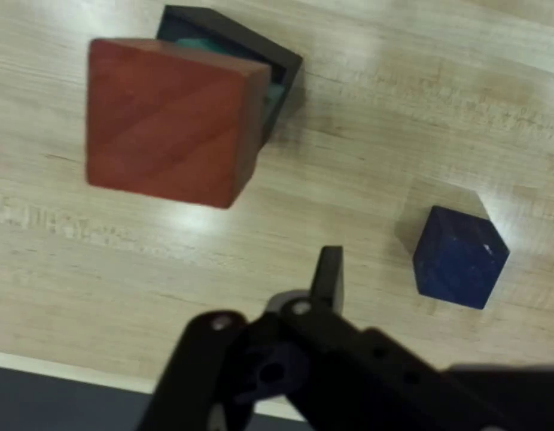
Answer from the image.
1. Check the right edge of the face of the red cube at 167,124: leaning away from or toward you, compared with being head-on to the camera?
toward
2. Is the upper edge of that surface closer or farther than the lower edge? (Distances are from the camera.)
closer
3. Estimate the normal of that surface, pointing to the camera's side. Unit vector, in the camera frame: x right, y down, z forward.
[-0.18, 0.36, -0.92]
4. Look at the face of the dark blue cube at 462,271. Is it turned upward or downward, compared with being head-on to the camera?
down
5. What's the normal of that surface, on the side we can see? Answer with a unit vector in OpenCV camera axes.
[-0.20, 0.37, -0.91]
